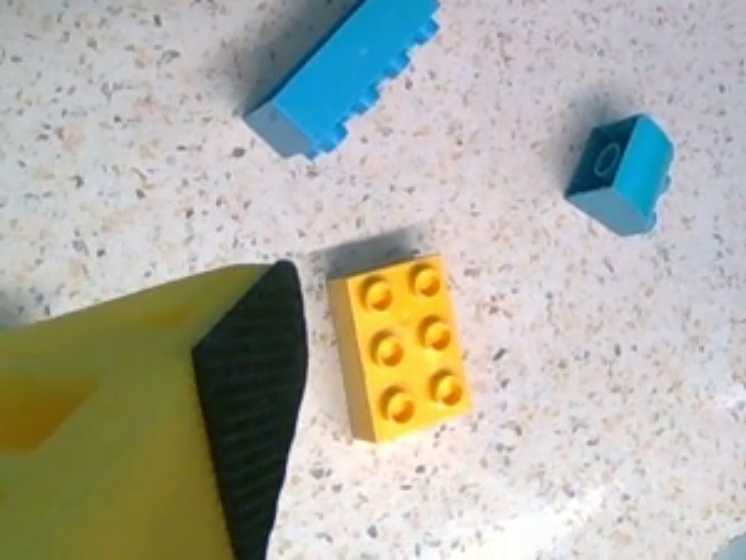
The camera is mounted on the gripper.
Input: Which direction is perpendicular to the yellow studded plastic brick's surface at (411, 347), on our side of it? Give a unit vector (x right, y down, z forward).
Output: [0.34, -0.04, -0.94]
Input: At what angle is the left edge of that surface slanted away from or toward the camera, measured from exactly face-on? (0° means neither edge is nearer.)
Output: toward by 22 deg
